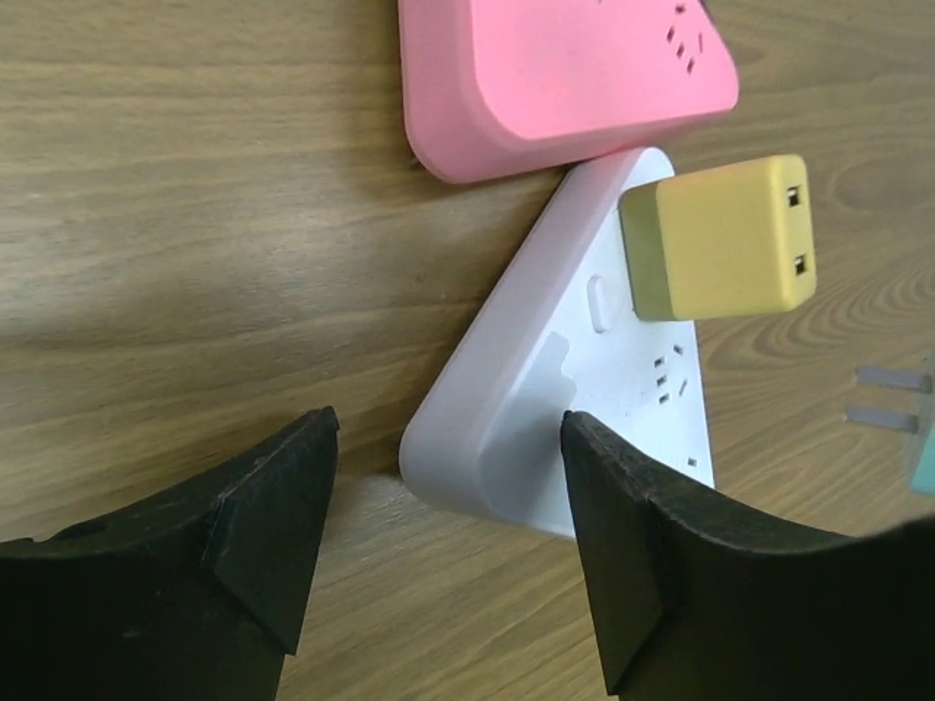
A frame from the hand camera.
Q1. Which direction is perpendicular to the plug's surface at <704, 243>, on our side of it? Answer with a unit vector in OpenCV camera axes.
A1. x=-0.68, y=0.25, z=-0.69

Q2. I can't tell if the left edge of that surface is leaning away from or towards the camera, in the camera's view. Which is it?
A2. away

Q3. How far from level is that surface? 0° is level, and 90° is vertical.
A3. 76°

